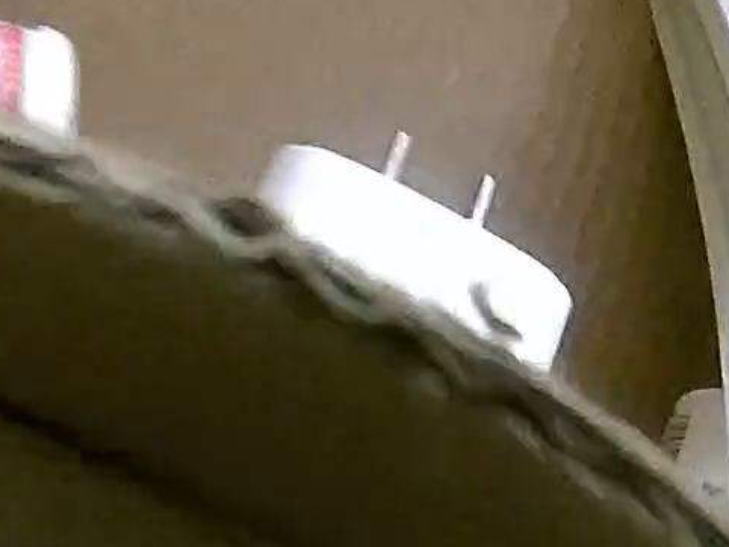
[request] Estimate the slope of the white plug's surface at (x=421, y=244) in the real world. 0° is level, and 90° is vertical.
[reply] 14°
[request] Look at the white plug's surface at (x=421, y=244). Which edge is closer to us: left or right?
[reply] Left
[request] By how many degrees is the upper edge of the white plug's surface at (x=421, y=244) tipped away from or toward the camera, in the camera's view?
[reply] 28° away
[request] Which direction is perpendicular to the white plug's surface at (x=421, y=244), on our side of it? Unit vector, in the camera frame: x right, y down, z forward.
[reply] [0.26, -0.42, -0.87]
